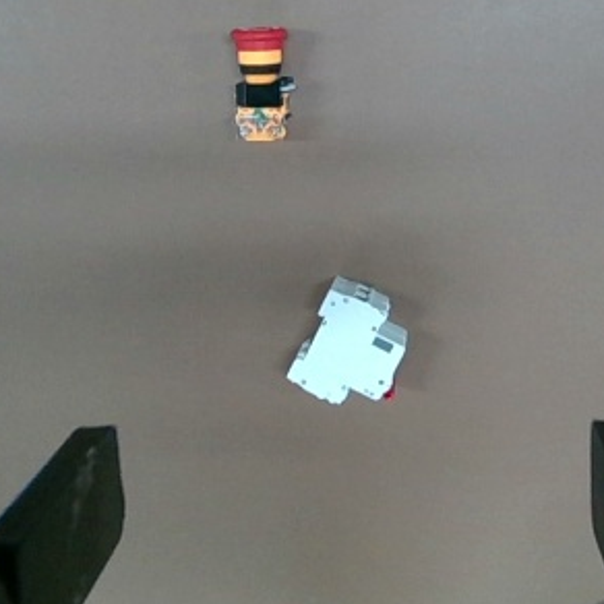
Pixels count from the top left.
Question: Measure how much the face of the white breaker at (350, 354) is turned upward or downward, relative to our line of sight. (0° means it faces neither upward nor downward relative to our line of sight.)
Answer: down by 22°

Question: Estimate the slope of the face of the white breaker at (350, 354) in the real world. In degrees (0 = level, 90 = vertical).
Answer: 0°

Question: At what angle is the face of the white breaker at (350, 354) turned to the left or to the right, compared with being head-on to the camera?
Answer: left by 7°

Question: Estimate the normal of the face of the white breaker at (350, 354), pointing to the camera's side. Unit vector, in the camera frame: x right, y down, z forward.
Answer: (-0.18, 0.31, -0.93)

